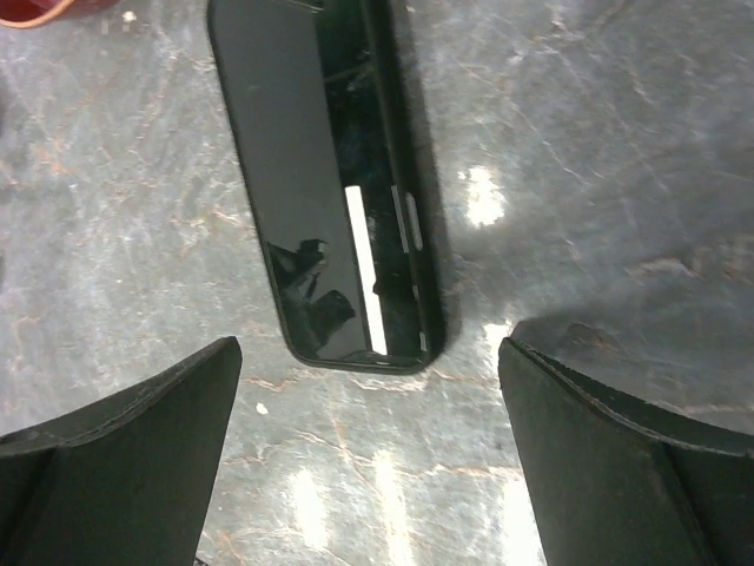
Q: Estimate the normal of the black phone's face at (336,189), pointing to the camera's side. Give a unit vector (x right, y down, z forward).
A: (-0.57, 0.27, -0.78)
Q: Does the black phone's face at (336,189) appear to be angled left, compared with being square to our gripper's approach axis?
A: yes
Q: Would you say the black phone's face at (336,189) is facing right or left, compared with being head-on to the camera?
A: left
